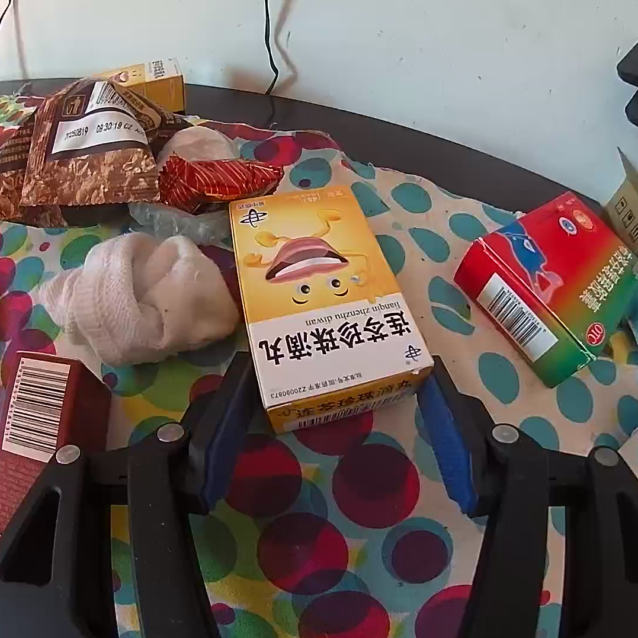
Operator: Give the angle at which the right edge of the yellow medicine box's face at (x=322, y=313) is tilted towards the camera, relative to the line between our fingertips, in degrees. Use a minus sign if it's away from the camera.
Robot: -4
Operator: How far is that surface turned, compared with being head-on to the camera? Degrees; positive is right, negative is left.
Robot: 3
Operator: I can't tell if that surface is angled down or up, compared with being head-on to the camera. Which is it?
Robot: up
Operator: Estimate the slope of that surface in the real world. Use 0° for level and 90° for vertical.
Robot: 5°
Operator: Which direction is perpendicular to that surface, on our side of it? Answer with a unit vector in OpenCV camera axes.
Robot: (0.03, -0.51, -0.86)
